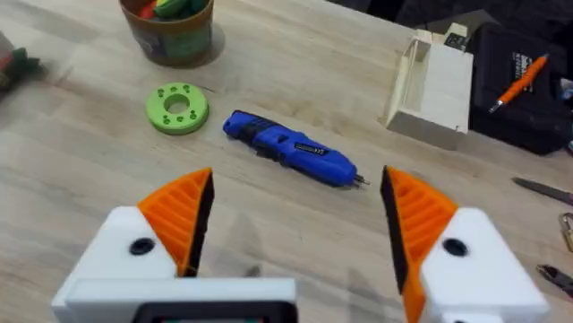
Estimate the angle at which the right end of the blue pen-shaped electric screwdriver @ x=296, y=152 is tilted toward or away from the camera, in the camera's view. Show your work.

Ends: right x=367, y=185; left x=226, y=119
Axis, left to right (right, down, forward): (0.89, 0.42, -0.15)
Result: Toward by 8°

